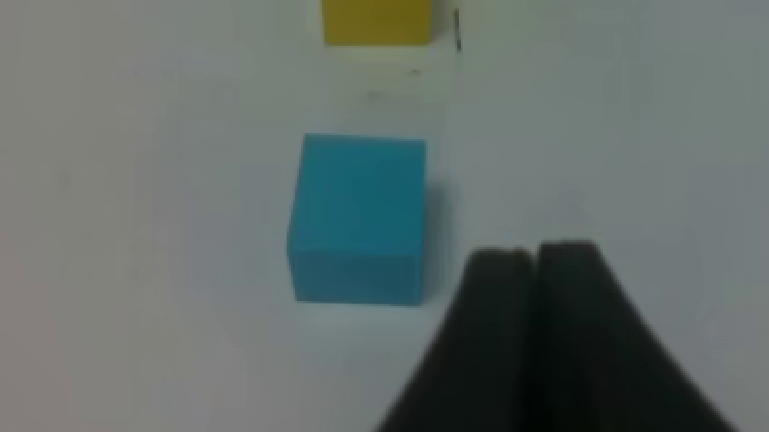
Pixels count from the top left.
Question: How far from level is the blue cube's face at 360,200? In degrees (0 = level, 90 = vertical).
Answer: 1 deg

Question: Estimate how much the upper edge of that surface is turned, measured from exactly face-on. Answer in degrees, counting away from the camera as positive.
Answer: 29

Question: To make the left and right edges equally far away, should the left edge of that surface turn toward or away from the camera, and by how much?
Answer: turn it toward the camera by 2 deg

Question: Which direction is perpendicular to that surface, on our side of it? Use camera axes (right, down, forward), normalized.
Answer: [-0.01, -0.47, -0.88]

